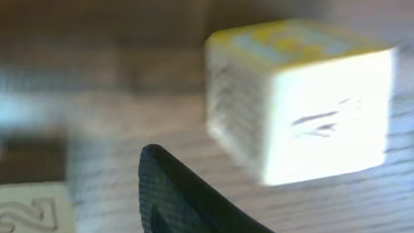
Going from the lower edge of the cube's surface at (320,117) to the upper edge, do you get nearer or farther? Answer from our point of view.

nearer

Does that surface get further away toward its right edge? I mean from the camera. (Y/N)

Y

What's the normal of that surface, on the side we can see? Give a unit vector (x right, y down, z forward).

[0.42, 0.44, -0.79]

